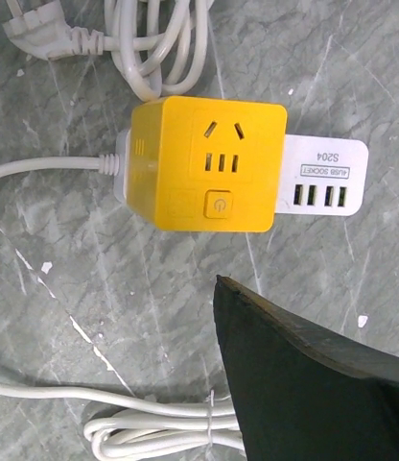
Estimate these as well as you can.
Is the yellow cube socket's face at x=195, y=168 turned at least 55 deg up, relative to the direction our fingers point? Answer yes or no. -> no
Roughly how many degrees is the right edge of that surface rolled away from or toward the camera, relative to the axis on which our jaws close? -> 10 deg away
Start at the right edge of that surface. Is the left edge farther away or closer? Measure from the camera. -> closer
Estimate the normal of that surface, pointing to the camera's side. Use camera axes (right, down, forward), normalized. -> [0.37, 0.19, -0.91]
